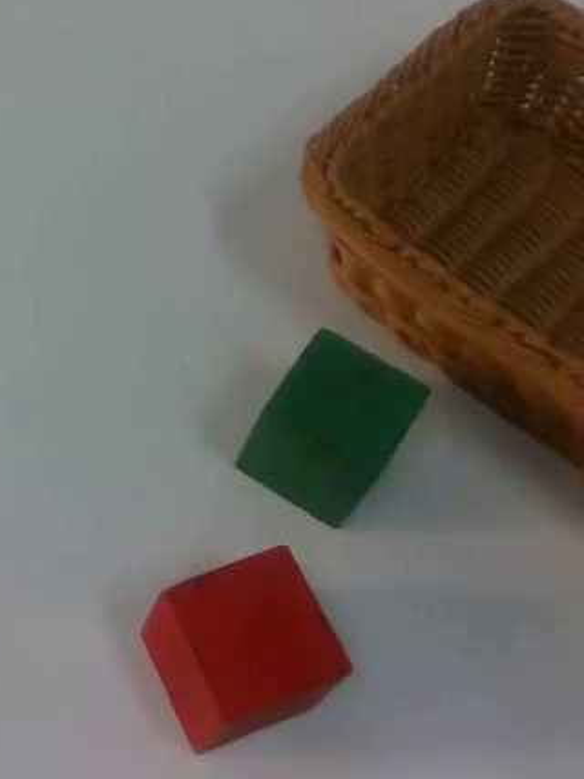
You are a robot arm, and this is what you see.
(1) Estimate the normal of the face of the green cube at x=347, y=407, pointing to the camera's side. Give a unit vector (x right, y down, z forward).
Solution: [0.25, -0.50, -0.83]
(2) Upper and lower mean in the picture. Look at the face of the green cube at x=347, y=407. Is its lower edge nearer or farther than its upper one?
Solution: nearer
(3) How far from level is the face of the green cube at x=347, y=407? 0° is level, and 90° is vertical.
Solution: 1 deg
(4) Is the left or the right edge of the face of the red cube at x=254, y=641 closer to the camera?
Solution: the left edge
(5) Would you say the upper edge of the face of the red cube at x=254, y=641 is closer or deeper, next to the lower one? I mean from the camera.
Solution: deeper
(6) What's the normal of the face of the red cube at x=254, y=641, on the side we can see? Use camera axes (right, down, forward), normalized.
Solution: [0.25, -0.52, -0.82]
